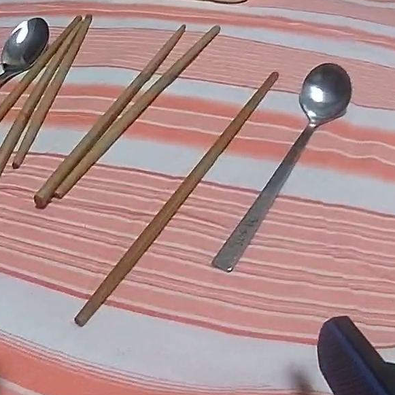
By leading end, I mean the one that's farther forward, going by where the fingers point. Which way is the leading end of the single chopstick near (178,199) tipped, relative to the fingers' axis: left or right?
right

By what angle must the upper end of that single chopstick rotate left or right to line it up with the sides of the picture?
turn it 39 deg left

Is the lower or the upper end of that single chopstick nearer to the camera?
lower

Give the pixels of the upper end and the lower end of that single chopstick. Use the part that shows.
(276,73) and (76,324)

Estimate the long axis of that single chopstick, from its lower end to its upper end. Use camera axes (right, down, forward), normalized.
(0.45, -0.60, 0.67)

